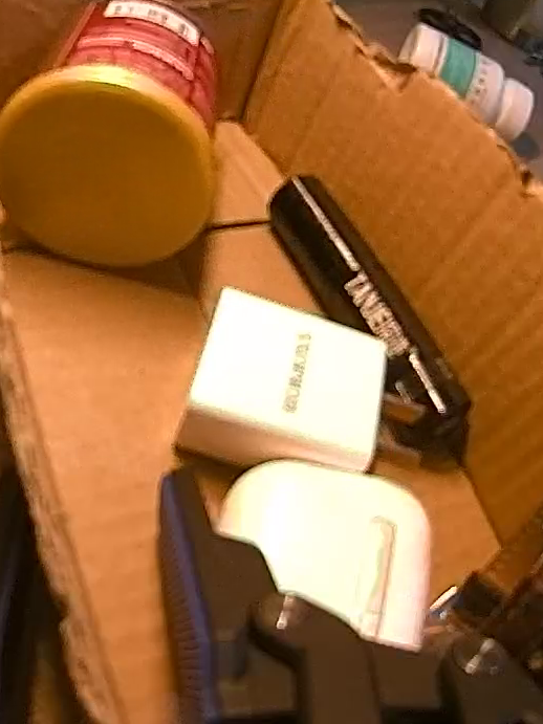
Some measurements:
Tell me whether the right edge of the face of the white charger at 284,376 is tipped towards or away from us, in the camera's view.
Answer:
away from us
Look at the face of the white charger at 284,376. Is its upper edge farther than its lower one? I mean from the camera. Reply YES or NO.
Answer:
YES
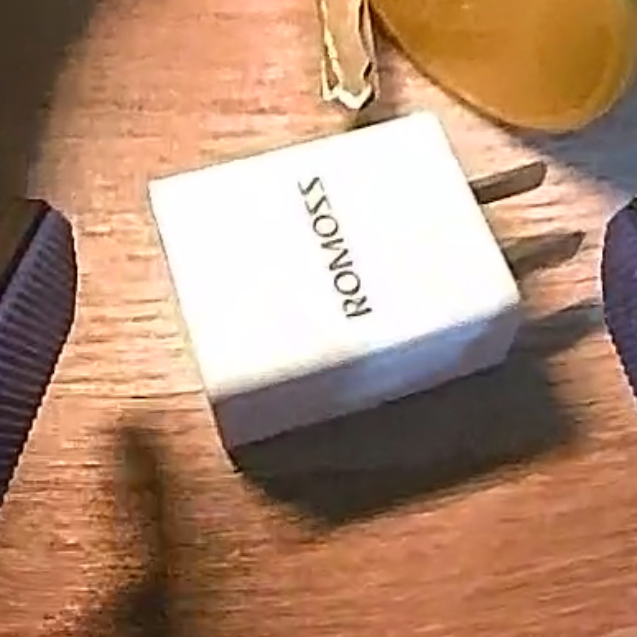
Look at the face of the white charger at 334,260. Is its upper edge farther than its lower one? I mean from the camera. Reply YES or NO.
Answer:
YES
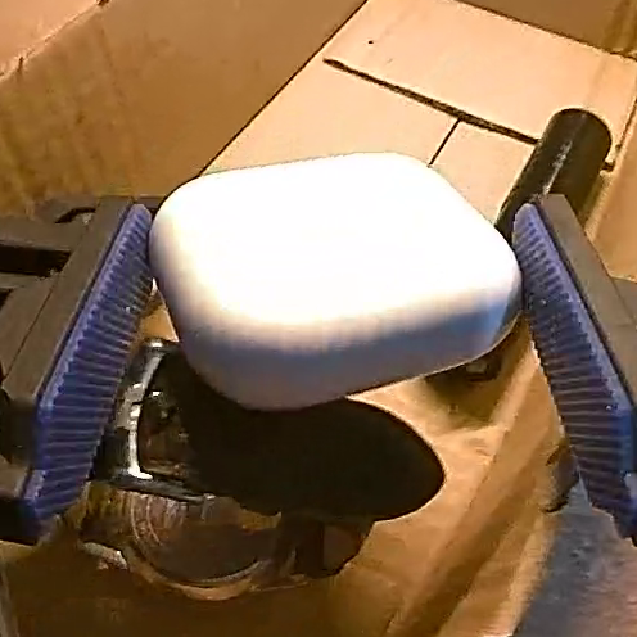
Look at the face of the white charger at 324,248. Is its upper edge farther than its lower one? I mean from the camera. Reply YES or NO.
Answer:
YES
